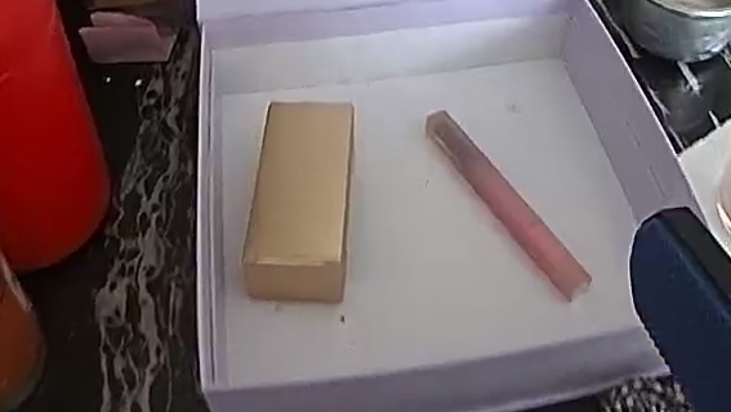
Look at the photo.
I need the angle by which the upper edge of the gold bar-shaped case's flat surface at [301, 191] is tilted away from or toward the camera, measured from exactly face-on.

Away from the camera by 39 degrees

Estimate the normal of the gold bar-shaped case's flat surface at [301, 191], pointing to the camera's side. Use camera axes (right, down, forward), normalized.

x=0.02, y=-0.61, z=-0.79

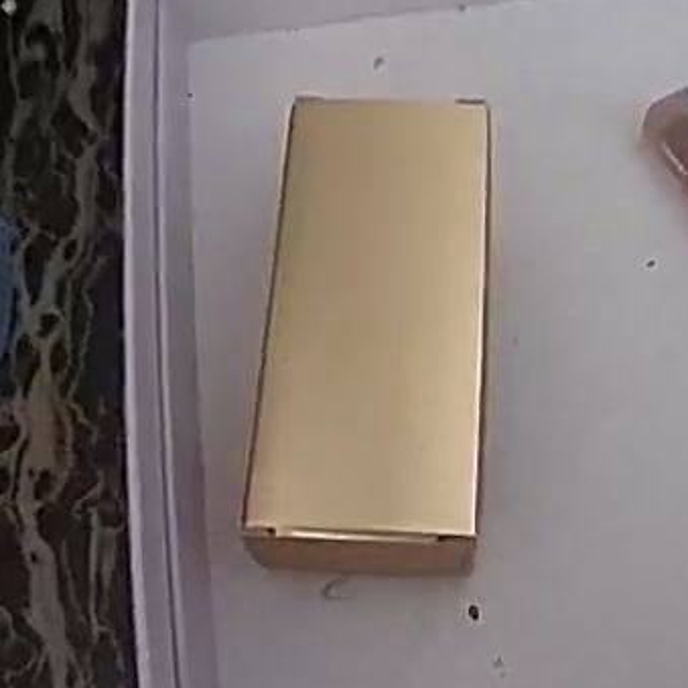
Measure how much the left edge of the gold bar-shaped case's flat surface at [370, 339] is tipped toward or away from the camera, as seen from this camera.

Away from the camera by 2 degrees

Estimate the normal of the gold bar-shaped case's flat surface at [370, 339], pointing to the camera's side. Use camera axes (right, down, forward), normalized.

x=-0.05, y=-0.38, z=-0.92

